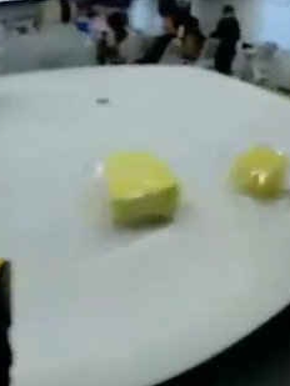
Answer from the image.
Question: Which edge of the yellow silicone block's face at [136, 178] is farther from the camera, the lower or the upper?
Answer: upper

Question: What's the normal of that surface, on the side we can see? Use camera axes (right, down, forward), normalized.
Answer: x=0.03, y=-0.80, z=-0.60

